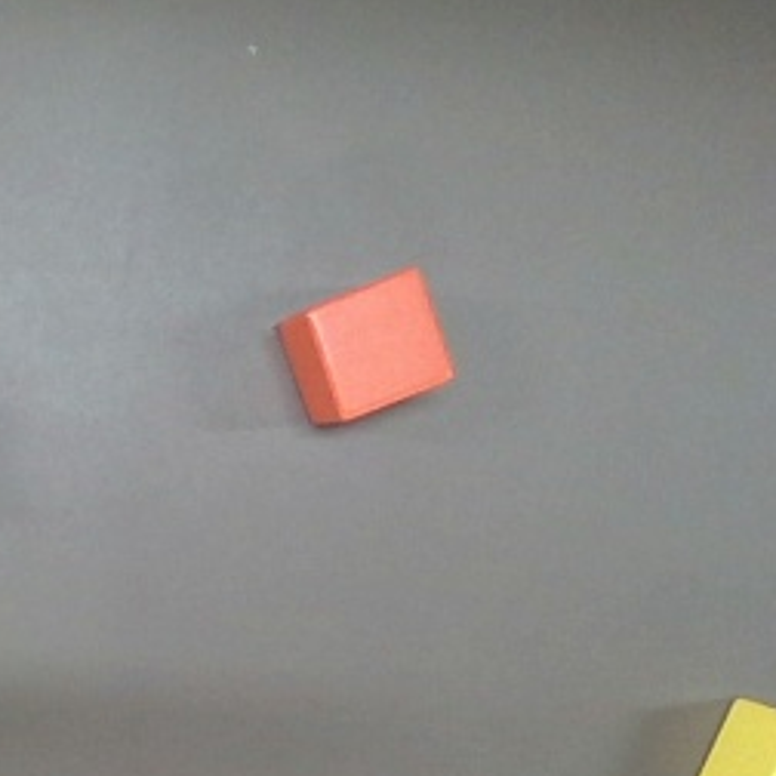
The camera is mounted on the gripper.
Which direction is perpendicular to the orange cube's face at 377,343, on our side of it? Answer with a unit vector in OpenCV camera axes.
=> [0.26, -0.03, -0.96]
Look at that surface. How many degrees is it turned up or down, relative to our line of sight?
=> Up by 4 degrees.
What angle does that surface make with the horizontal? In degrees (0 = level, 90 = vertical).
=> 4 degrees.
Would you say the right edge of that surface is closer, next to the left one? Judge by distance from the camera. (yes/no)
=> No.
